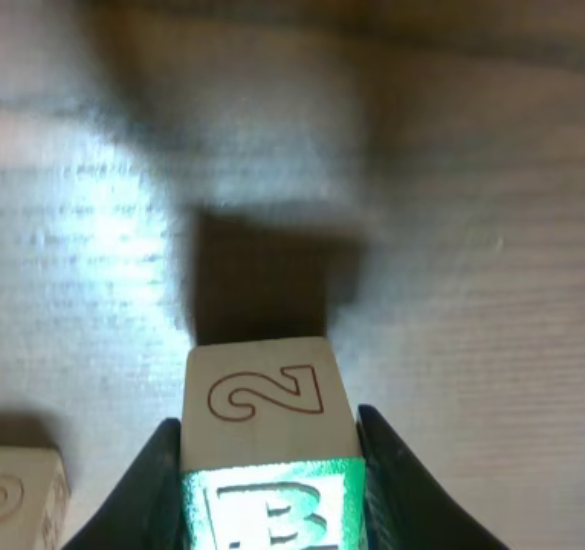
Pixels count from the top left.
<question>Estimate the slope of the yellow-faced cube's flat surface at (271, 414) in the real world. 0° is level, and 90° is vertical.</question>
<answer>86 degrees</answer>
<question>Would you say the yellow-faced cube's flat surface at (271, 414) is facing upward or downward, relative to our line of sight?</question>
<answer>upward</answer>
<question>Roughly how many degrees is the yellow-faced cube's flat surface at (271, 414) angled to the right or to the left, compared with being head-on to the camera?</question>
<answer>0 degrees</answer>
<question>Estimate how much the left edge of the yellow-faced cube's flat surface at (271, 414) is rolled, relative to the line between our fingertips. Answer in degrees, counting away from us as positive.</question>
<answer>1</answer>
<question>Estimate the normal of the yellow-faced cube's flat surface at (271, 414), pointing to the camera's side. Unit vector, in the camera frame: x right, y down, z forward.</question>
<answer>(0.02, -0.81, -0.58)</answer>
